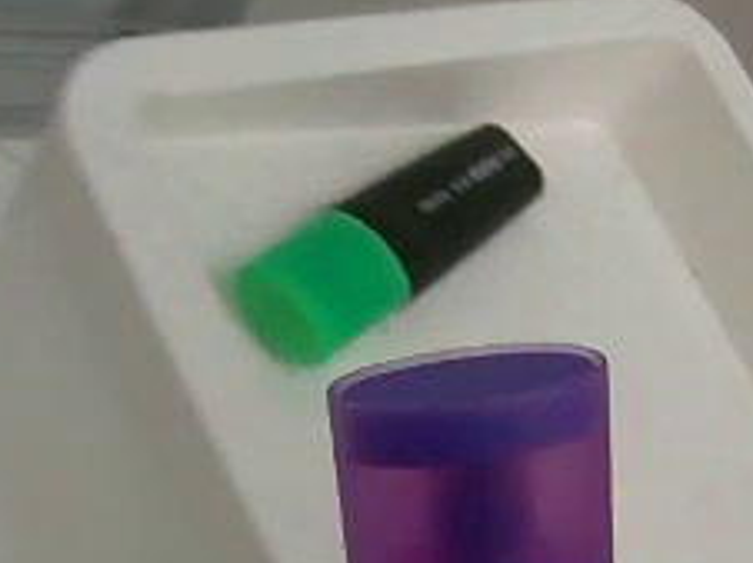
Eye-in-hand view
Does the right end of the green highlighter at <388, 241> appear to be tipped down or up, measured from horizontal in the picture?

Up.

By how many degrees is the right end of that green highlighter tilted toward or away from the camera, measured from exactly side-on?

49 degrees away.

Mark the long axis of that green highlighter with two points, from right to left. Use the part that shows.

<527, 149> and <252, 333>

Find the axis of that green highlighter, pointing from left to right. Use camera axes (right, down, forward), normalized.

(0.56, -0.39, 0.73)

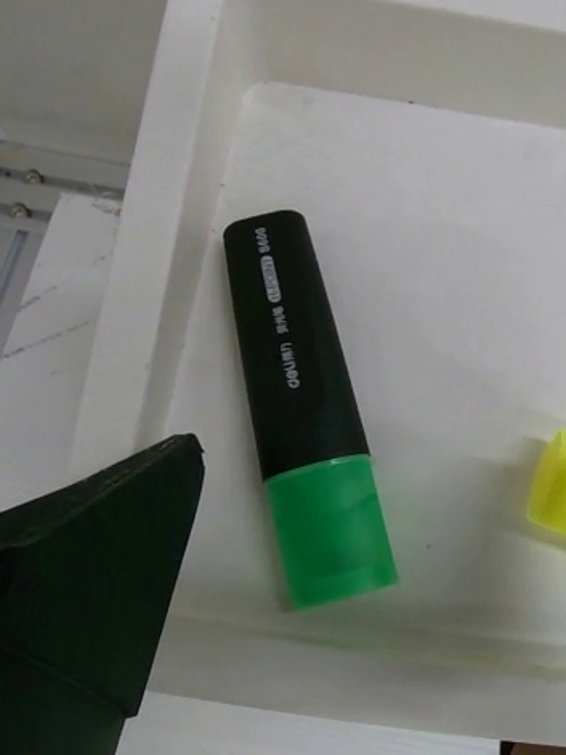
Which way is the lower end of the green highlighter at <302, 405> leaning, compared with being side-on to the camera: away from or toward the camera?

Toward.

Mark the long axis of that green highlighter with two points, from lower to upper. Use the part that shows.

<343, 597> and <261, 214>

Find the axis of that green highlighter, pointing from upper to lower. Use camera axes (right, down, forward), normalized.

(0.19, 0.93, -0.33)

